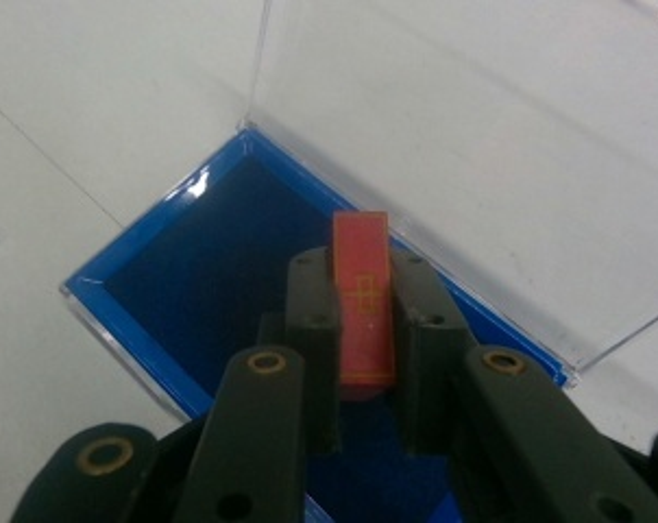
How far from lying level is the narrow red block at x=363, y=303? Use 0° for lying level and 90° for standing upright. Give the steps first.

Ends: upper x=356, y=211; lower x=371, y=399
Axis, lower to upper (right, down, forward): (-0.05, -0.94, 0.35)
Up: (0.03, -0.39, -0.92)
Result: 2°.

